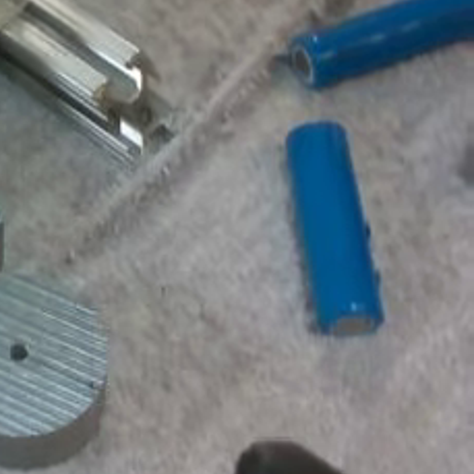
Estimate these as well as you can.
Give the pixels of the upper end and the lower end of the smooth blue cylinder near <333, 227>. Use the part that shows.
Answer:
<317, 122> and <350, 334>
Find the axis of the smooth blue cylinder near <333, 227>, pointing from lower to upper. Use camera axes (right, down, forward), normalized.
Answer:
x=-0.08, y=-0.88, z=0.47
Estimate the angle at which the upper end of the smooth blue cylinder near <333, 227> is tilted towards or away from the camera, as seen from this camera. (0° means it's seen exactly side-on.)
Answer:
Away by 28°
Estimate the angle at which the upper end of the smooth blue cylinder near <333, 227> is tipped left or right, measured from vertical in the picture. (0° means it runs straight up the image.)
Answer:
Left by 9°
